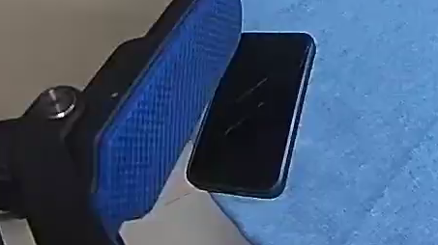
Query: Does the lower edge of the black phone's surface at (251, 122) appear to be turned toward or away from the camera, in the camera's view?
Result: Toward.
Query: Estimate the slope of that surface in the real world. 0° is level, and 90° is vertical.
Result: 2 degrees.
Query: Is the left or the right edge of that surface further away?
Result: Left.
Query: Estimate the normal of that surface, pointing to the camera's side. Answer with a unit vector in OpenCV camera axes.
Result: (-0.38, -0.54, -0.75)
